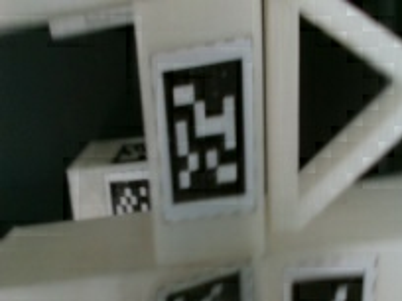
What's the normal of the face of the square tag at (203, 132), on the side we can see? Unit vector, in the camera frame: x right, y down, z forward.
[-0.08, 0.23, -0.97]
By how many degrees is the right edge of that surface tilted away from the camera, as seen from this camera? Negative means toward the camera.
-4
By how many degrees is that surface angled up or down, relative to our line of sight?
11 degrees down.
